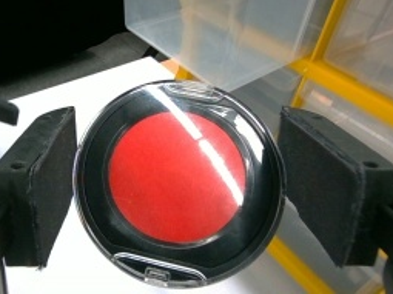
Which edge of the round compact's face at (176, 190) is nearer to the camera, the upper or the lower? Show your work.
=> Normal (right, down, forward): (0.03, -0.28, -0.96)
Result: The lower edge
